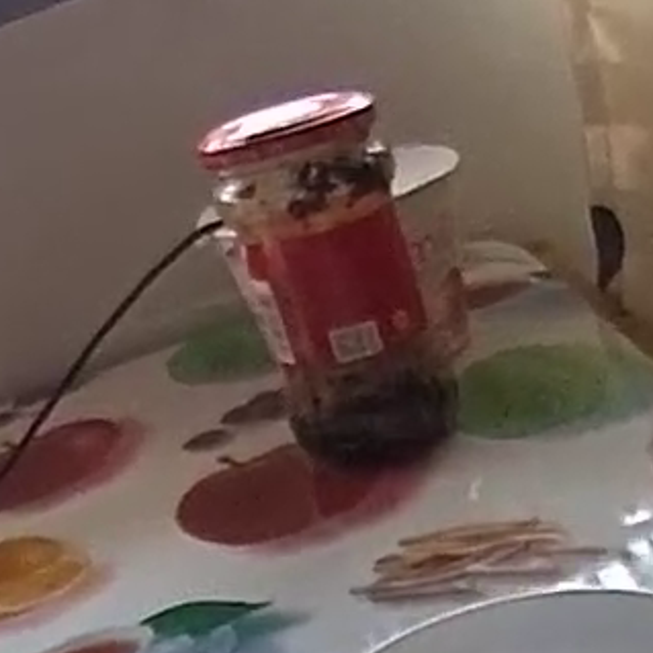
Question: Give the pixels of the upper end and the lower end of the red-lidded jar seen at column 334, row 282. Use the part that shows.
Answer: column 272, row 104 and column 393, row 462

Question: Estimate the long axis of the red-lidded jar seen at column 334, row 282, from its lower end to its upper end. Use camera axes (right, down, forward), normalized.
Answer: (-0.30, -0.90, -0.30)

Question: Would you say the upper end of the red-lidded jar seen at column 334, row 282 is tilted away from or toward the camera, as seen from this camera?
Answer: toward the camera

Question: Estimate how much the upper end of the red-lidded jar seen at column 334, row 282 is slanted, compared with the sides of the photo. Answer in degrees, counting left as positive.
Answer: 19

